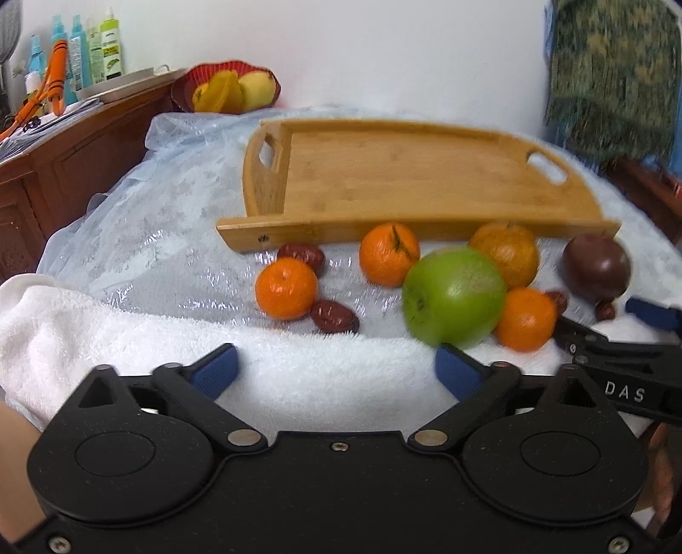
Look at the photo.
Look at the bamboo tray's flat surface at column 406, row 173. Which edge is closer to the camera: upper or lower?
the lower edge
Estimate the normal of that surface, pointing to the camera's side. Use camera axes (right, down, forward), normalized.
(0.03, -0.72, -0.69)
